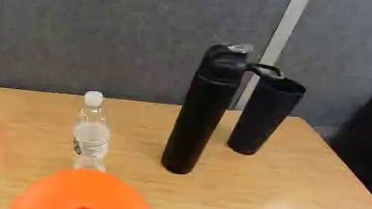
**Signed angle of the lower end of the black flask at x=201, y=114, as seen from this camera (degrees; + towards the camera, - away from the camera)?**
-26

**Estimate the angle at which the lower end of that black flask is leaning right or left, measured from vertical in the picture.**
25 degrees left.

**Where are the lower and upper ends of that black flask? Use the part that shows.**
x=173, y=172 and x=234, y=43

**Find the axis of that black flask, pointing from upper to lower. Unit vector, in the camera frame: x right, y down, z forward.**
(-0.30, 0.87, 0.40)

